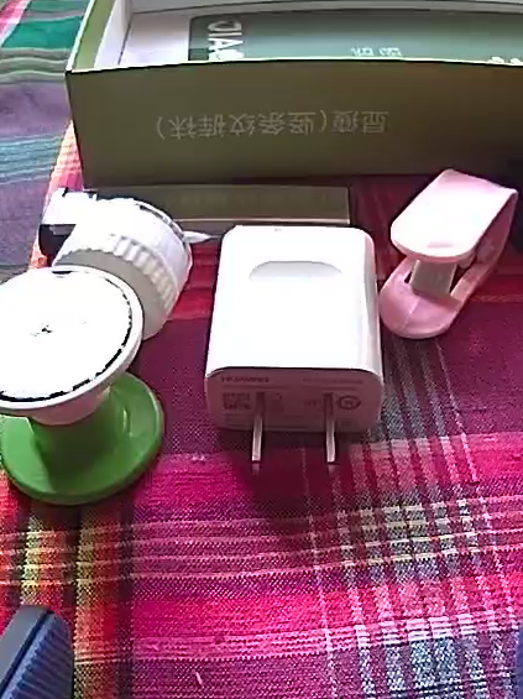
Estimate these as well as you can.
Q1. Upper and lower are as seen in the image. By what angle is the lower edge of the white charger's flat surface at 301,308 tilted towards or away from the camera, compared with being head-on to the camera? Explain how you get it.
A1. Normal (right, down, forward): x=-0.05, y=-0.64, z=-0.76
Result: Towards the camera by 43 deg

